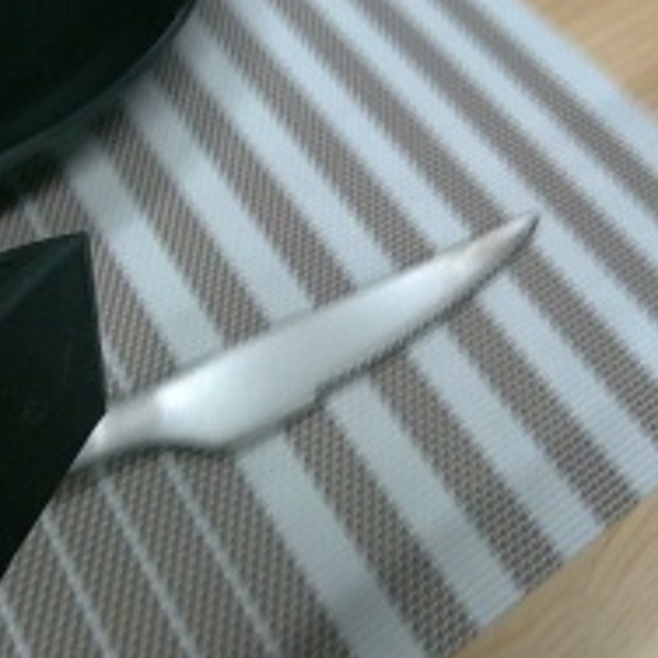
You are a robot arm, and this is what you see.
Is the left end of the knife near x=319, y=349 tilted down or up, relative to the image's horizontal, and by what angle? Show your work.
Ends: left x=74, y=476; right x=544, y=232
Result: 27° down

